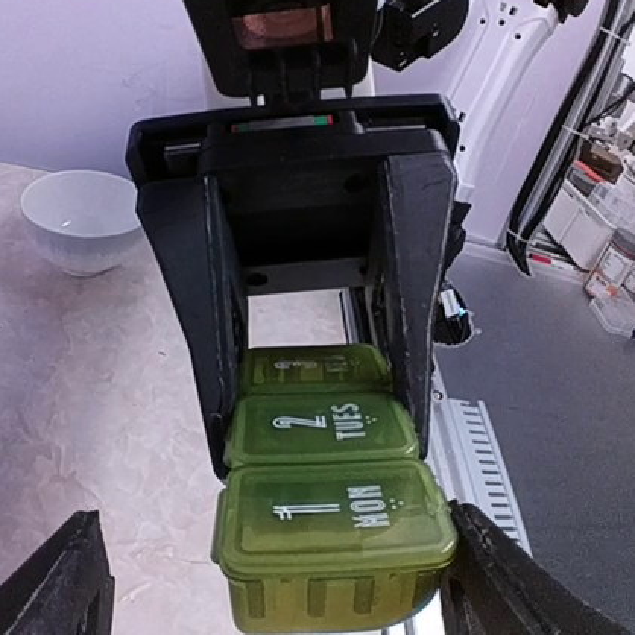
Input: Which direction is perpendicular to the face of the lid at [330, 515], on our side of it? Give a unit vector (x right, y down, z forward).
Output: x=-0.01, y=-0.91, z=-0.41
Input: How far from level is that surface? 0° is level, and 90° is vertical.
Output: 23°
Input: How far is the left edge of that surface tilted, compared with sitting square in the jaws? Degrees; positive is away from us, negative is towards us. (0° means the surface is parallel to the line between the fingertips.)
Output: 1
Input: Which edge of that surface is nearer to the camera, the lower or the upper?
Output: the lower edge
